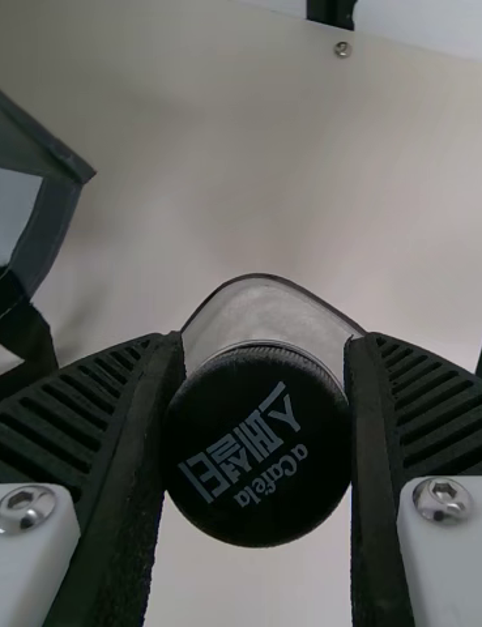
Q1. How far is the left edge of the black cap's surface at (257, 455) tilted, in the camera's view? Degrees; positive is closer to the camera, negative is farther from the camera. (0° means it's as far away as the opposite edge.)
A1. -4

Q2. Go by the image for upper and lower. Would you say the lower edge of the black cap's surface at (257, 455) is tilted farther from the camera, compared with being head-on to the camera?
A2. Yes.

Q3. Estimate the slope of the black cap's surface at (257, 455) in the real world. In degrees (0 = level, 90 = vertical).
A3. 13°.

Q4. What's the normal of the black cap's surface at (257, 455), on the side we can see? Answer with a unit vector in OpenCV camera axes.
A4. (-0.10, 0.10, -0.99)

